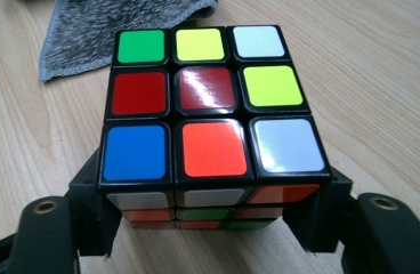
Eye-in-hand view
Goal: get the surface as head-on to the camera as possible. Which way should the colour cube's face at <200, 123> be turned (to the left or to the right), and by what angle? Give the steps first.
Normal (right, down, forward): x=0.09, y=-0.46, z=-0.88
Result: Turn it left by 3 deg
